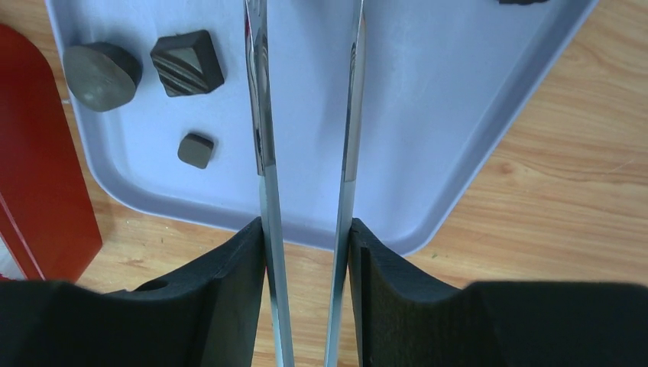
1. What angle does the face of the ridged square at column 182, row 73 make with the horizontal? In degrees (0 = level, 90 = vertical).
5°
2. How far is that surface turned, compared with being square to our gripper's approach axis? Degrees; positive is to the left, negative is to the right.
-1
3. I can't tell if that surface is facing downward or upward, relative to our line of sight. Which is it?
Downward
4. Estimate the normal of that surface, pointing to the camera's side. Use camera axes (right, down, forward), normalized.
x=0.02, y=0.60, z=-0.80
